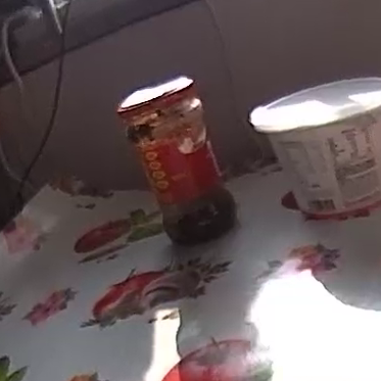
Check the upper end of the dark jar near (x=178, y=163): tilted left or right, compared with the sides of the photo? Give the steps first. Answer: Ends: upper (x=151, y=84); lower (x=207, y=242)
Result: Left.
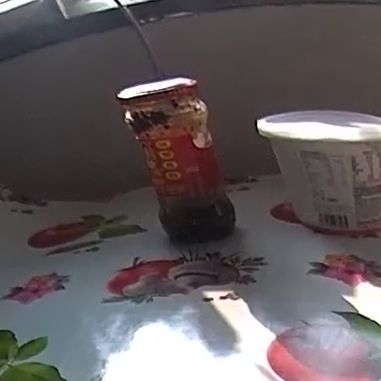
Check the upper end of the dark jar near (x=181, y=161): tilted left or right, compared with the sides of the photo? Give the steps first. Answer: Ends: upper (x=153, y=82); lower (x=203, y=242)
Result: Left.
